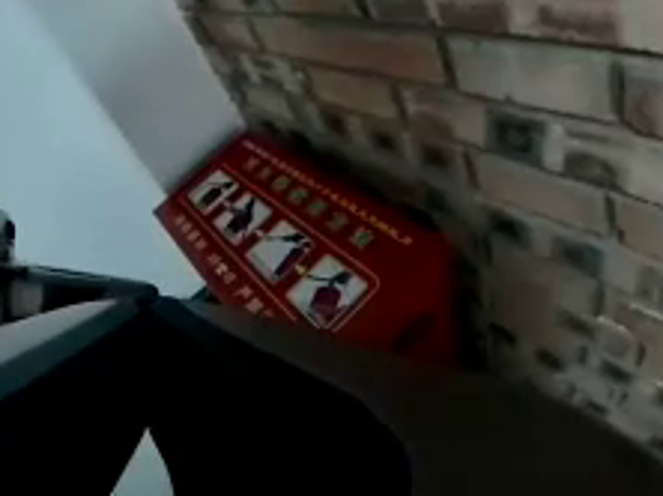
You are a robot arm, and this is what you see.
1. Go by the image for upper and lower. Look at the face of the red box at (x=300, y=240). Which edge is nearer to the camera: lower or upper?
The lower edge.
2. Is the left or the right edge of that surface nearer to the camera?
The right edge.
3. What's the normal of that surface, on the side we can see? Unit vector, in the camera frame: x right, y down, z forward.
(-0.34, -0.53, -0.78)
